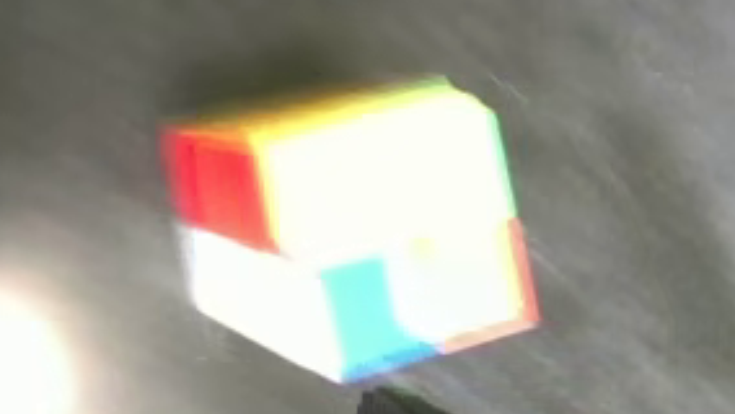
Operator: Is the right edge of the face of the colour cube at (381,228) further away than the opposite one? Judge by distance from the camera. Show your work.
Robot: Normal (right, down, forward): x=0.60, y=0.13, z=-0.79
Result: yep
